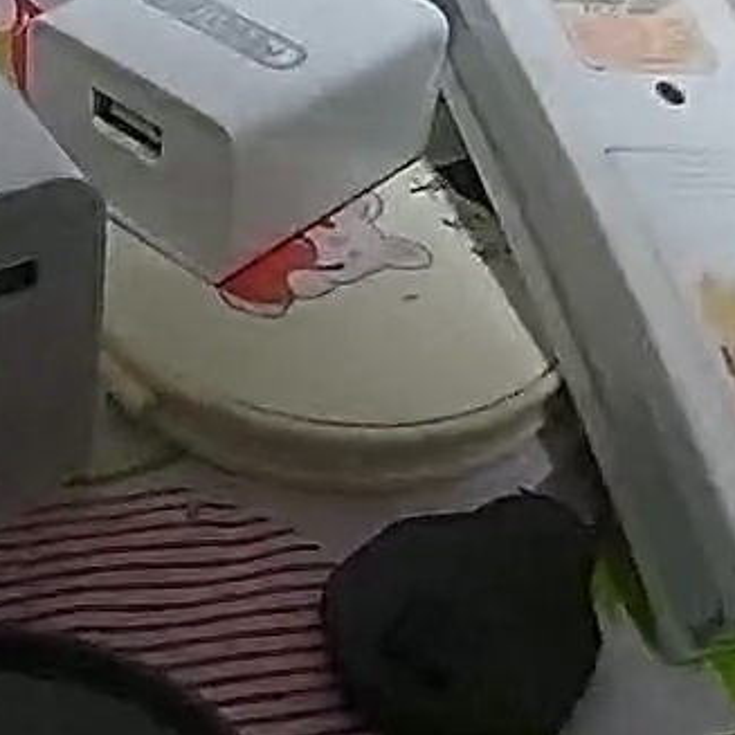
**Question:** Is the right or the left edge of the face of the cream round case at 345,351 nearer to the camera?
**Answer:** Left

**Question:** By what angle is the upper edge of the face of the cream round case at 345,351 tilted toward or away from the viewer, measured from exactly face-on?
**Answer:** 46° away

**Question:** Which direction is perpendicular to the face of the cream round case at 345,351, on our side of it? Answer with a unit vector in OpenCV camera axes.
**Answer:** [0.15, -0.70, -0.70]

